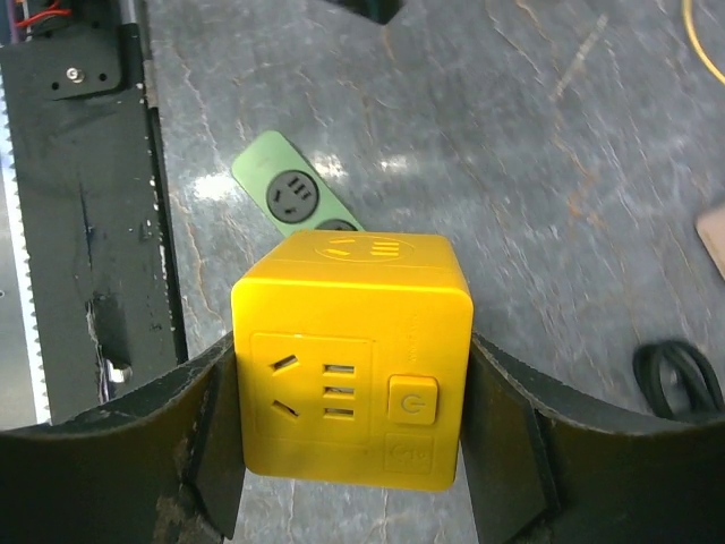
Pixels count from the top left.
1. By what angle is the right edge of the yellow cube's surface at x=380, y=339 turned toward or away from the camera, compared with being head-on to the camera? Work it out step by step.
Normal (right, down, forward): (-0.10, 0.27, -0.96)
Result: Toward by 4°
